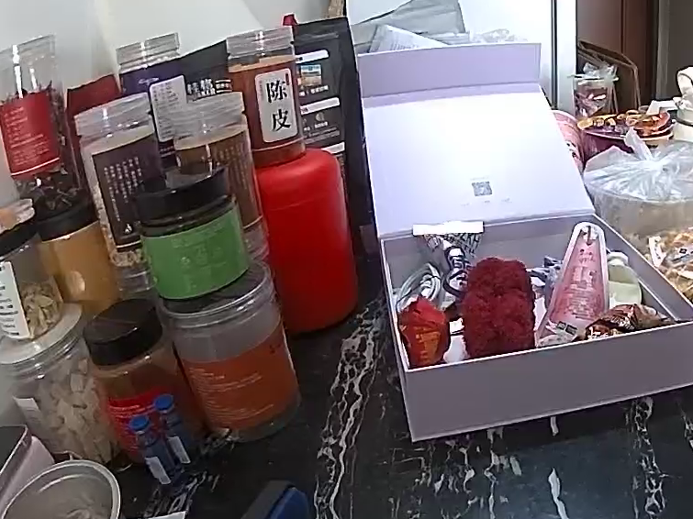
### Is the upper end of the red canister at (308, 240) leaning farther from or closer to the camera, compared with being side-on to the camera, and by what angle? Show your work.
Ends: upper (298, 150); lower (321, 329)
Axis, lower to upper (right, down, forward): (-0.11, -0.93, -0.35)
Result: 19° closer.

